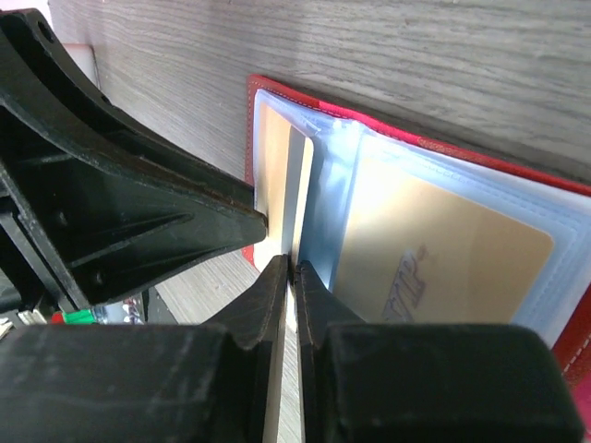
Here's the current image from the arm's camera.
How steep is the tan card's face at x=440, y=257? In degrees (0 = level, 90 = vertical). 3°
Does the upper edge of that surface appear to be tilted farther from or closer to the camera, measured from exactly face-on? closer
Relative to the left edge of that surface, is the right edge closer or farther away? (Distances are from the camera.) closer
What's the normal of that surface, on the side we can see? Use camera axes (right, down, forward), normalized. x=-0.78, y=0.19, z=-0.60
